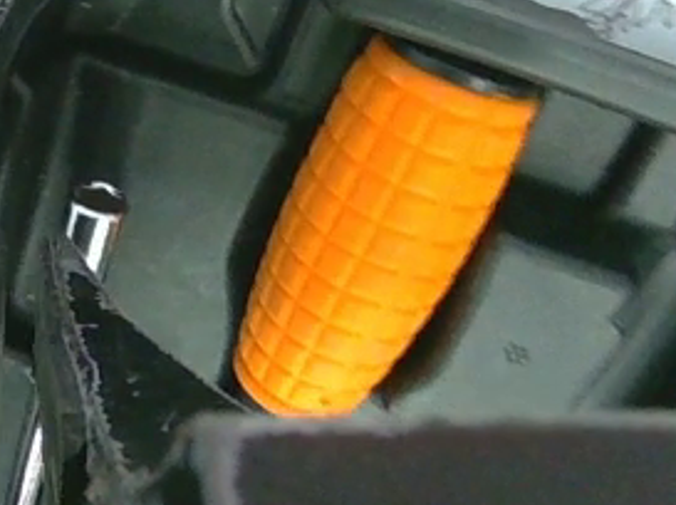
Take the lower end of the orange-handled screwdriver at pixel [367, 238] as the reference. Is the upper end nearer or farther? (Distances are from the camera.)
Nearer.
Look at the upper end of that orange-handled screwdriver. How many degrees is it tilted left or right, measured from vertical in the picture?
Right by 25°.
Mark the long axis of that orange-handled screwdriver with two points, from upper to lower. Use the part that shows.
[450, 54] and [283, 418]
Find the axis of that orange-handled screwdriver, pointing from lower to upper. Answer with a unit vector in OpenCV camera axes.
(0.36, -0.82, -0.44)
